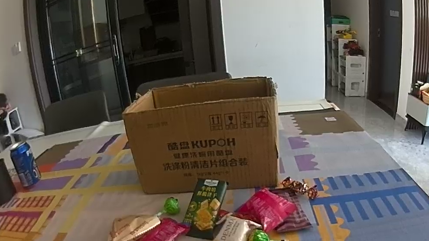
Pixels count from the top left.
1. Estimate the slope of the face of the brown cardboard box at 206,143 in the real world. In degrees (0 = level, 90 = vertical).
88°
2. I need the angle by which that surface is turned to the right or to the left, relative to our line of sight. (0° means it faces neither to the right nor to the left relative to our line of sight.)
10° to the left
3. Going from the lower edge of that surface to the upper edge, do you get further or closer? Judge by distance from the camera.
closer
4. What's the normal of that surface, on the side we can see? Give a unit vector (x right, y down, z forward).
[-0.13, 0.37, -0.92]
